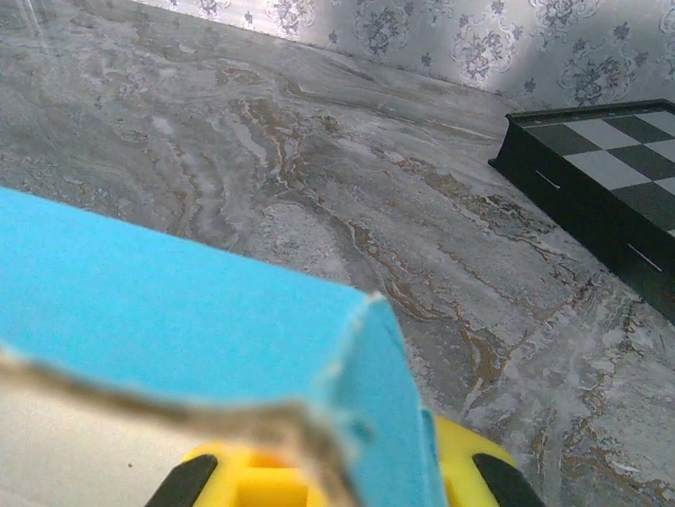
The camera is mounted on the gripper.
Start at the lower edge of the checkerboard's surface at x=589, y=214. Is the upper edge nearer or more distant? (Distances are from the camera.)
nearer
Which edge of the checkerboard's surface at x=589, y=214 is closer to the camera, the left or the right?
right
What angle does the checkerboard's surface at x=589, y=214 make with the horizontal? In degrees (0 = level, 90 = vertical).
89 degrees
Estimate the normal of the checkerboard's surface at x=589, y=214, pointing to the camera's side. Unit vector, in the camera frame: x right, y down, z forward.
[-0.93, 0.20, -0.31]
